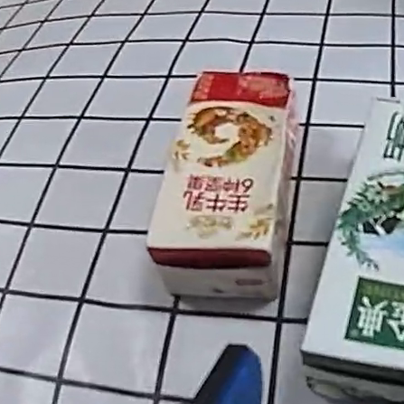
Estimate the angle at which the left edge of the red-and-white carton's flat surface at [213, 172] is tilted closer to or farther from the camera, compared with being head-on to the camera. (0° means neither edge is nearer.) Farther from the camera by 8°
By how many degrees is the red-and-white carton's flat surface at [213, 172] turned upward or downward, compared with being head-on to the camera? Upward by 43°
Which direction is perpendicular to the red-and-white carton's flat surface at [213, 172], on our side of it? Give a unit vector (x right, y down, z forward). [-0.12, -0.64, -0.76]
